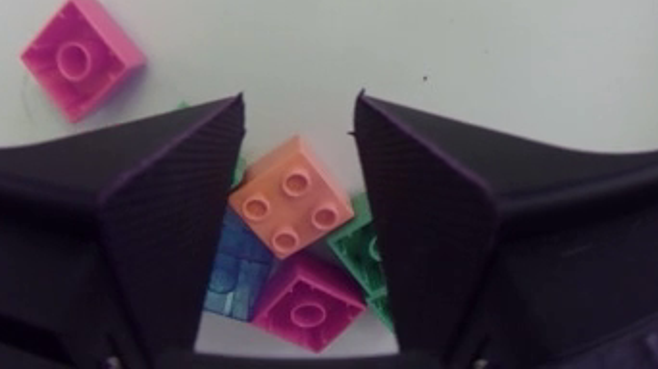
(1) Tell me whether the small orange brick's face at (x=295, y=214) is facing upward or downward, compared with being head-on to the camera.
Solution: Down.
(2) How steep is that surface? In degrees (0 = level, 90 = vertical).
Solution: 5°.
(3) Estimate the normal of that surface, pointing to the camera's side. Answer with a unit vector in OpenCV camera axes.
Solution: [0.06, 0.32, -0.94]
